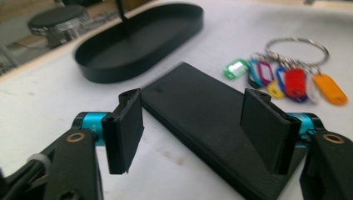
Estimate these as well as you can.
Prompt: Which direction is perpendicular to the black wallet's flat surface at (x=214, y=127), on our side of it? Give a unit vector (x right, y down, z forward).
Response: [-0.08, -0.66, -0.74]

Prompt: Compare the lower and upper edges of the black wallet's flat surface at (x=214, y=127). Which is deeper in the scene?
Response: upper

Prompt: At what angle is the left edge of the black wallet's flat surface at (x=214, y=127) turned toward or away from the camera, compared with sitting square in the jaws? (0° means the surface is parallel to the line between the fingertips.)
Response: 5 degrees away

